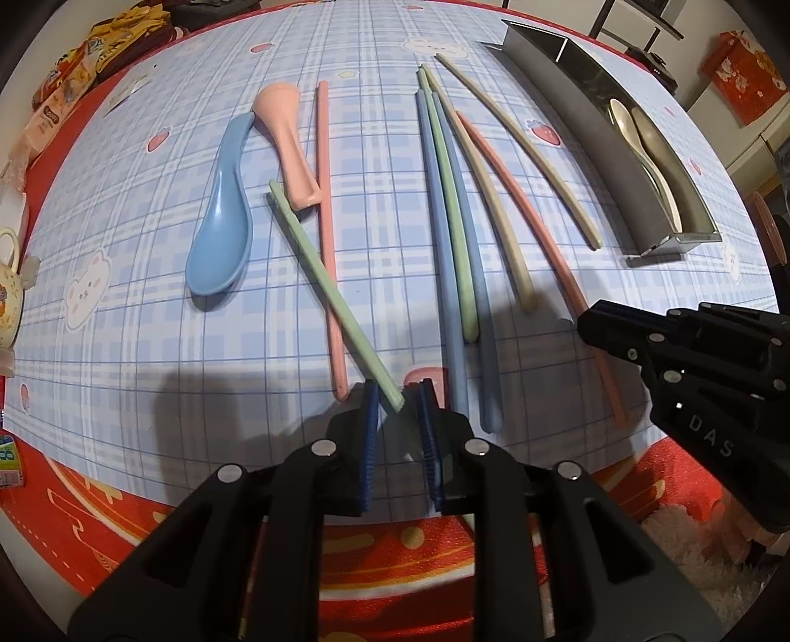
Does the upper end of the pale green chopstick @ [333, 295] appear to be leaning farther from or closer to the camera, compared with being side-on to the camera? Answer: Farther.
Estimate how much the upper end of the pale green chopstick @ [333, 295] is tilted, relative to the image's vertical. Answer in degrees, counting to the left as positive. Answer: 30
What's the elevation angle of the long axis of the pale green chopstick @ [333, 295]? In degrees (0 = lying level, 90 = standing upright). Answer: 2°.
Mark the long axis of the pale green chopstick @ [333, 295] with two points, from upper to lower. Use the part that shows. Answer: [270, 180] and [402, 409]
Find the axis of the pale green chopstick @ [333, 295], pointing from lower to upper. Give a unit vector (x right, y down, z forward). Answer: (-0.53, -0.84, 0.16)
